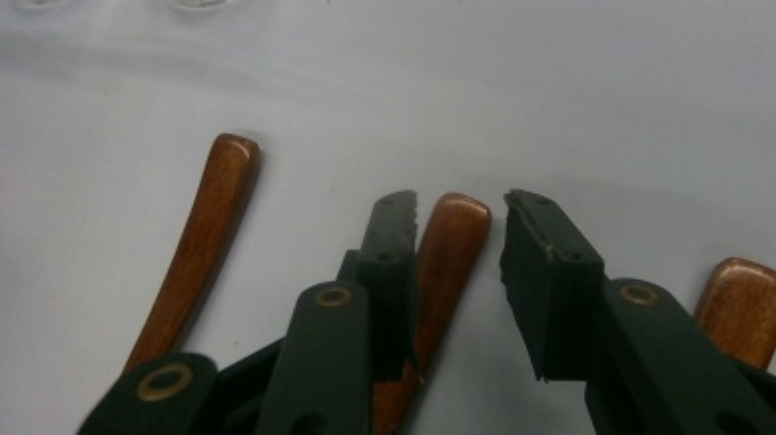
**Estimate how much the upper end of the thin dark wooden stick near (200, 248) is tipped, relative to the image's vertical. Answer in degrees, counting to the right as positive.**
23

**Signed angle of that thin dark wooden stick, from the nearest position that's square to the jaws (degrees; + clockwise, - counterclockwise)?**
23

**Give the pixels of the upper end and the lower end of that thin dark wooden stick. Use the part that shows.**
(247, 139) and (147, 374)

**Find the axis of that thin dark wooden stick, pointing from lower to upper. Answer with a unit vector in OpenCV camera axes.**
x=0.37, y=-0.93, z=0.00

